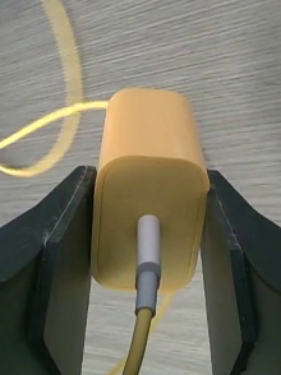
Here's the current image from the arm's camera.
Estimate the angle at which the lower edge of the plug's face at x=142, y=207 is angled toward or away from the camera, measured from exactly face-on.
32 degrees away
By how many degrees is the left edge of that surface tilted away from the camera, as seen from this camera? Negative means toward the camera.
-3
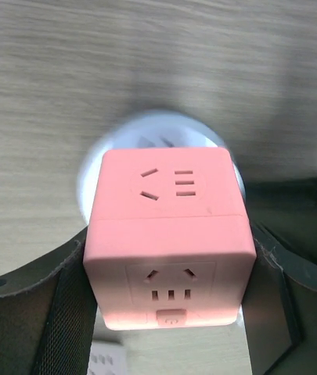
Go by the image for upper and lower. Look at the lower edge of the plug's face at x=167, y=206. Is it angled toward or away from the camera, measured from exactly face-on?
toward
